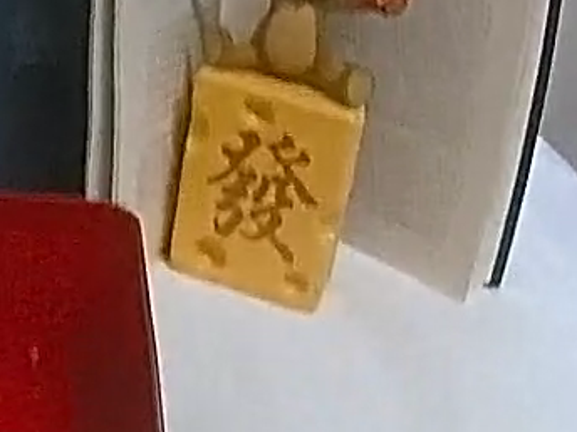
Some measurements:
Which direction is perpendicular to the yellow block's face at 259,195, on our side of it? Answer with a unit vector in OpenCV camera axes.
[-0.16, 0.27, -0.95]

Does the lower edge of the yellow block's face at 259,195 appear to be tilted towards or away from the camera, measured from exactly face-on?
Away.

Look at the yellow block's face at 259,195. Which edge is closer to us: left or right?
The right edge.

